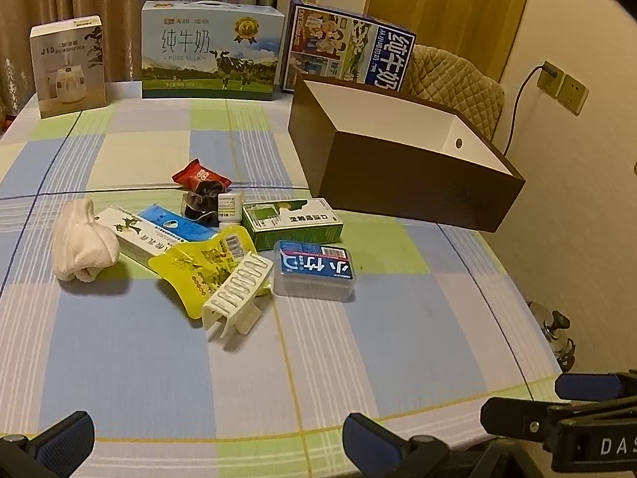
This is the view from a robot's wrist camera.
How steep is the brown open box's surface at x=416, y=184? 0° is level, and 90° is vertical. 89 degrees.
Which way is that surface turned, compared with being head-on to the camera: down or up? Down.
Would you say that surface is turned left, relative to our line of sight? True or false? False.
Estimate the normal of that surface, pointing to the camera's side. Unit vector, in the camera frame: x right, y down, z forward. x=0.19, y=0.68, z=-0.70
